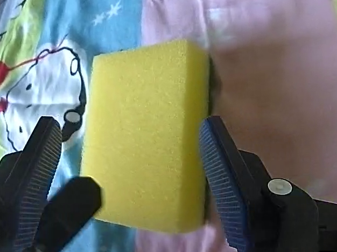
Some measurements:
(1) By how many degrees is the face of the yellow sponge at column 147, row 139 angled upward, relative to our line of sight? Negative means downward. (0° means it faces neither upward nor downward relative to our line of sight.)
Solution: 6
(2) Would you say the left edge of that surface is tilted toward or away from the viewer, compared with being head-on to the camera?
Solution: away
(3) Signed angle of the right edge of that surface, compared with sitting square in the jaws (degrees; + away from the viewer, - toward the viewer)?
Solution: -35
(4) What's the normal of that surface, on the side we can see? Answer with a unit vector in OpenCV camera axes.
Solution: [-0.47, -0.12, -0.87]
